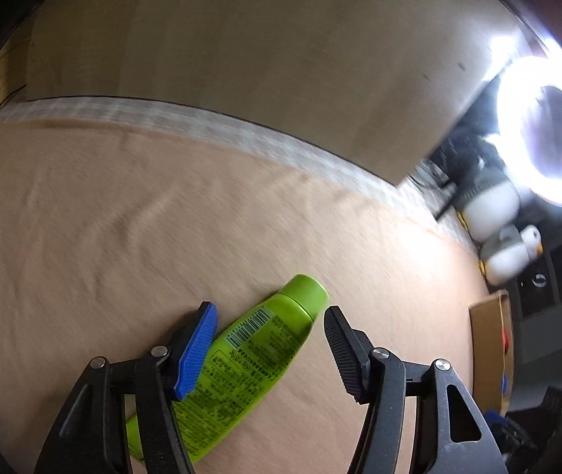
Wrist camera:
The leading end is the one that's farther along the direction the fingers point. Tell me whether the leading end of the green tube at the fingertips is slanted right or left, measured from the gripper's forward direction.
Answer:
right
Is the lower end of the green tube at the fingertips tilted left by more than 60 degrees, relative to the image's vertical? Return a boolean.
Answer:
false
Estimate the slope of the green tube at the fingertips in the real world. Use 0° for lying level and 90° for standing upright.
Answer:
5 degrees
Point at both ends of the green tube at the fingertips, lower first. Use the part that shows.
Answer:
(x=175, y=449) and (x=312, y=278)
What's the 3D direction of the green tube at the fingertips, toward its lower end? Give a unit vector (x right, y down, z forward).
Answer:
(-0.55, 0.63, -0.55)
